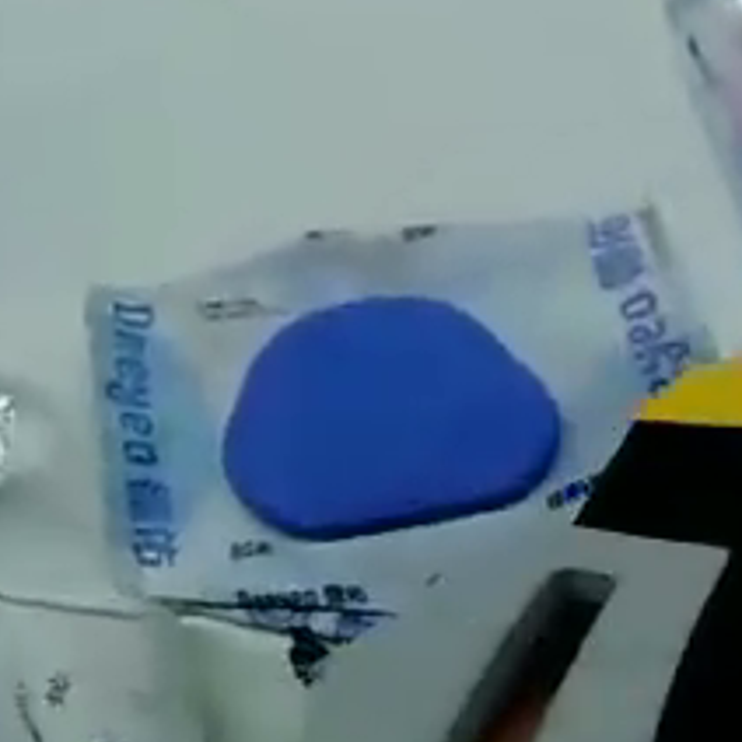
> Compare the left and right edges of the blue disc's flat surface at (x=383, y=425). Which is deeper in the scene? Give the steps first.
Normal (right, down, forward): [-0.30, -0.33, -0.89]
Result: left
